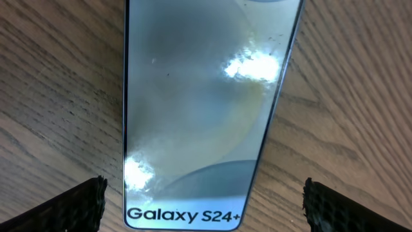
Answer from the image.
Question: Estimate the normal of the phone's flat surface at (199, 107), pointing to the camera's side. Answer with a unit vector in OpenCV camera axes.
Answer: (0.08, 0.37, -0.93)

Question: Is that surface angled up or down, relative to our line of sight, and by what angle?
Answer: 19 degrees down

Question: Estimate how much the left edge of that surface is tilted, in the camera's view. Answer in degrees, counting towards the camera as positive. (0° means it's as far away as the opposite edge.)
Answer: 3

